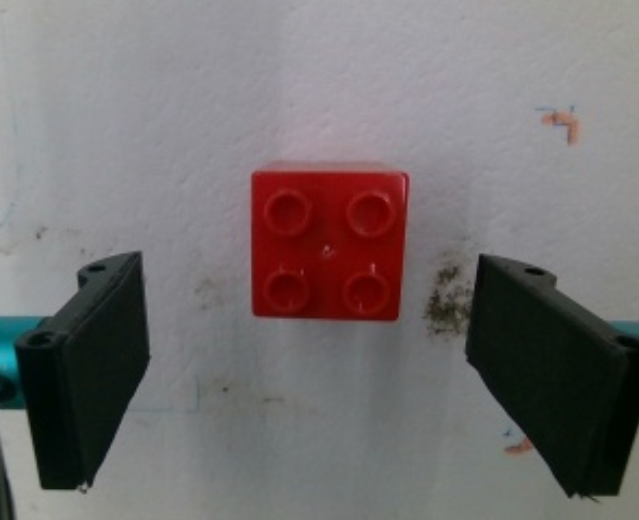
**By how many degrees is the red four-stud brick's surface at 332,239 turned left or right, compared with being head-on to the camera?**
3 degrees right

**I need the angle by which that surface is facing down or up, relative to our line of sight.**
15 degrees down

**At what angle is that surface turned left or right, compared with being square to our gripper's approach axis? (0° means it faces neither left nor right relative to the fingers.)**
5 degrees left

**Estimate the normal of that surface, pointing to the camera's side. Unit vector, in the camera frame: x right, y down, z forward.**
[0.03, 0.29, -0.96]

